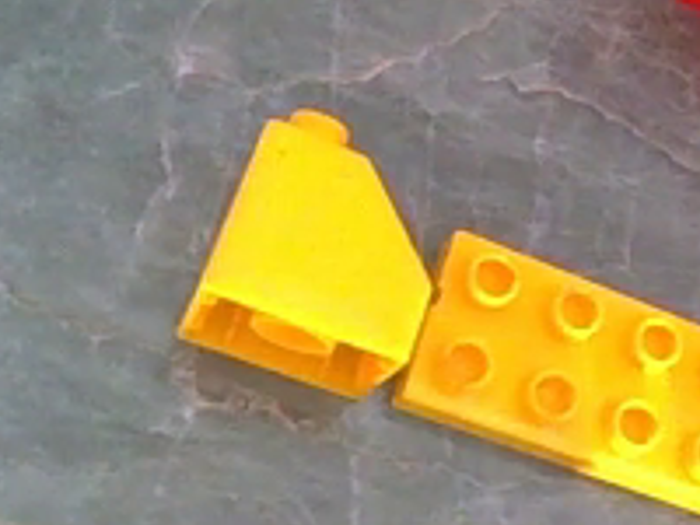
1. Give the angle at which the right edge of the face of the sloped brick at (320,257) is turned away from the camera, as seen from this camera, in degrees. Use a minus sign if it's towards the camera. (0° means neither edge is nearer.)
12
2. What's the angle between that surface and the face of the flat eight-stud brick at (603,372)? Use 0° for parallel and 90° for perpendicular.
0°
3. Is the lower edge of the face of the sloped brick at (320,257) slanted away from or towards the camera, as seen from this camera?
Towards
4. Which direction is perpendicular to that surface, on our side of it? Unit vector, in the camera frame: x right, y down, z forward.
(0.22, -0.26, -0.94)
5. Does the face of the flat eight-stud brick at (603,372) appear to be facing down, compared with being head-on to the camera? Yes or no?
No
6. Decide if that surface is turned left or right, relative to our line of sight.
Right
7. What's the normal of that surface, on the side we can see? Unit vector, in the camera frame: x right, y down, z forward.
(0.22, -0.25, -0.94)
